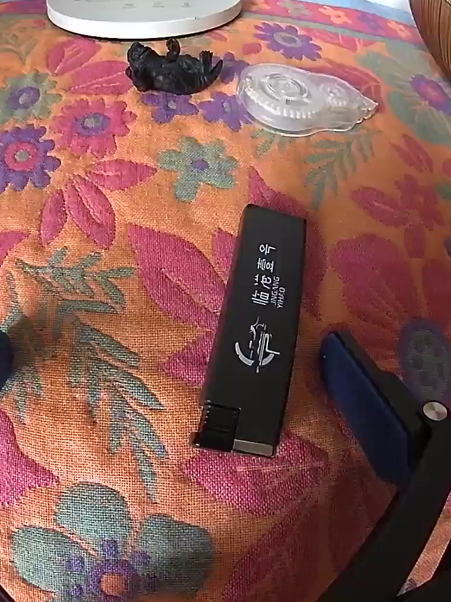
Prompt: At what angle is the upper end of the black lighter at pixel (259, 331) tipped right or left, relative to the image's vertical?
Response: 10° right.

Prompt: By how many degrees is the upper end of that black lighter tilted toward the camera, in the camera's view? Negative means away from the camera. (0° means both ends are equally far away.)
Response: -23

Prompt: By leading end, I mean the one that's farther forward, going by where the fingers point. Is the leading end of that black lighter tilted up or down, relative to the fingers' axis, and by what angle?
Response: 40° up.

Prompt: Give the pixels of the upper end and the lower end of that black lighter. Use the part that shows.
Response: (276, 206) and (233, 453)

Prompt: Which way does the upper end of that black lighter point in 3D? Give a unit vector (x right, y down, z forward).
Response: [0.19, -0.89, 0.41]

